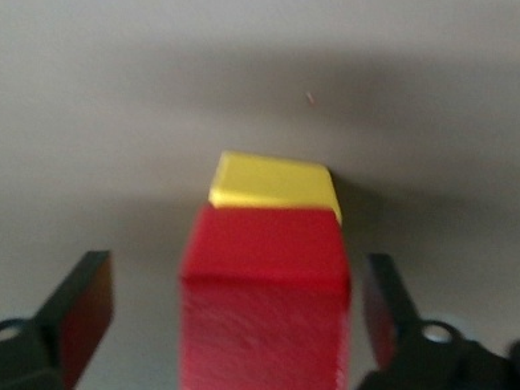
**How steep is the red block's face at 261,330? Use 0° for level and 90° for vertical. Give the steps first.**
Normal (right, down, forward): (-0.04, 0.37, -0.93)
Up: (-0.03, 0.39, -0.92)
Result: 1 degree

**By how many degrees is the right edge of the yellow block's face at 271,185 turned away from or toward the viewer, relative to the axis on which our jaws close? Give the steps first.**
Normal (right, down, forward): (0.10, -0.87, -0.48)
Line between the fingertips: (1.00, -0.02, -0.03)
Result: away by 7 degrees

